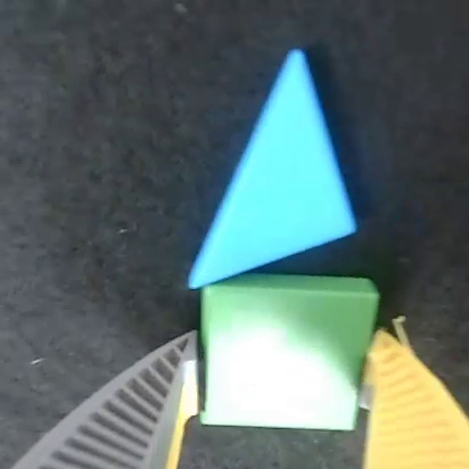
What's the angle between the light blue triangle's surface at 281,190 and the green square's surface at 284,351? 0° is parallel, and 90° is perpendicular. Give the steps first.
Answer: Normal (right, down, forward): [-0.05, 0.36, -0.93]
Other normal: [0.01, 0.31, -0.95]
Result: 5 deg.
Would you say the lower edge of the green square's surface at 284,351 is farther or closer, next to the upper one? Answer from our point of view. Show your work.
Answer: Normal (right, down, forward): [0.01, 0.31, -0.95]
Result: Farther.
